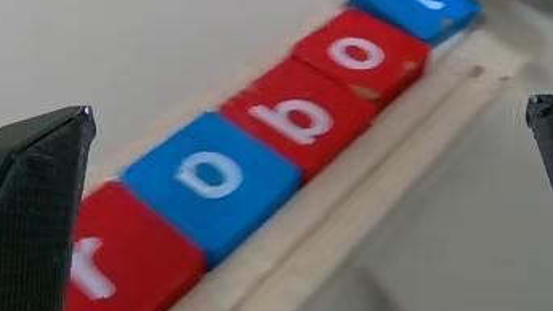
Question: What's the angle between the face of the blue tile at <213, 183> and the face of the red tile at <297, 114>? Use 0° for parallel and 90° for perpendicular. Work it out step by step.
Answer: Normal (right, down, forward): [0.10, -0.64, -0.76]
Other normal: [0.09, -0.67, -0.73]
Result: 2 degrees

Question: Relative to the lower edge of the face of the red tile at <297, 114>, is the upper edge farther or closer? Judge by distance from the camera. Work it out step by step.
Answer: Normal (right, down, forward): [0.09, -0.67, -0.73]
Result: Farther

